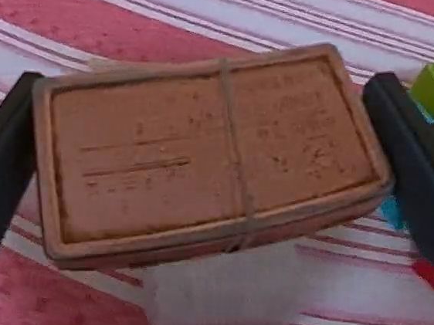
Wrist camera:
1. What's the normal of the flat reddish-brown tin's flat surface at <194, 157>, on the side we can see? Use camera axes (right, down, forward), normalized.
[0.13, -0.31, -0.94]
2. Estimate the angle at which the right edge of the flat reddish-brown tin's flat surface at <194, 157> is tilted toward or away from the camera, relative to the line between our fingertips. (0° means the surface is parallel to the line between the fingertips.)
6° away
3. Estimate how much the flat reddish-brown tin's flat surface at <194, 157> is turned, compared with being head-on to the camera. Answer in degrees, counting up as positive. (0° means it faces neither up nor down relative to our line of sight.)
19
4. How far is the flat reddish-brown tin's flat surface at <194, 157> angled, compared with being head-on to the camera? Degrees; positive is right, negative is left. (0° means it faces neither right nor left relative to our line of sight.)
6
